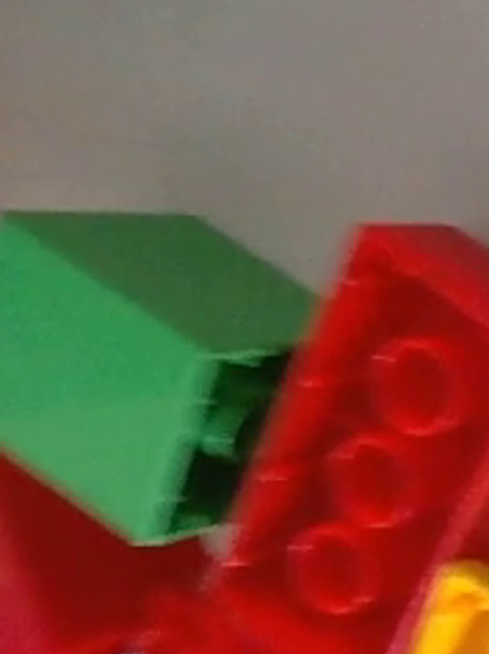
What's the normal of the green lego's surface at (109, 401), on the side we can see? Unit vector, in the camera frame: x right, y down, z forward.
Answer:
[-0.70, 0.10, -0.70]
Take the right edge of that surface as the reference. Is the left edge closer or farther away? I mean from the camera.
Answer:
Farther away.
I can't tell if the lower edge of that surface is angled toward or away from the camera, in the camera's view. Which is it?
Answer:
Away.
